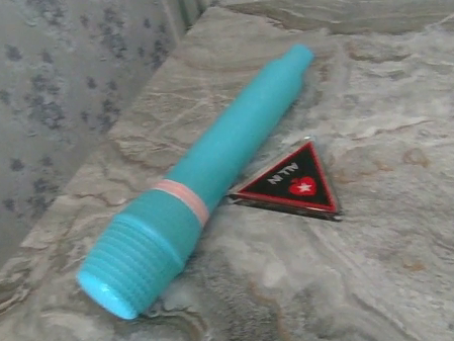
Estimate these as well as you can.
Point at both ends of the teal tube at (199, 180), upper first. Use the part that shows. (307, 48) and (99, 304)
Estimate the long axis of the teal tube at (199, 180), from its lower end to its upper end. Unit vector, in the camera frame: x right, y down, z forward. (0.48, -0.62, 0.62)
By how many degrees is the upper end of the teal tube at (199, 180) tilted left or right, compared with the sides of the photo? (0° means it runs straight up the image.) right by 39°
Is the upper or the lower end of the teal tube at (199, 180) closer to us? lower
